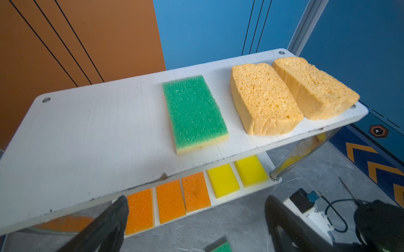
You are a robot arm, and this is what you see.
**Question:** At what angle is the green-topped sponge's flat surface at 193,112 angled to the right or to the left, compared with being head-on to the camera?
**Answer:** left by 5°

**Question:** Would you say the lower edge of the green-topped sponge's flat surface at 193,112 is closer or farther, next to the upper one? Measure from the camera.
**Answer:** closer

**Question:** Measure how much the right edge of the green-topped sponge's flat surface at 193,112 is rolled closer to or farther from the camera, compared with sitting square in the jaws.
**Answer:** closer by 3°

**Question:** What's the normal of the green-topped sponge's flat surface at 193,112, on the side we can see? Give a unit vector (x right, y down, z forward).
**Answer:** (-0.02, -0.60, -0.80)

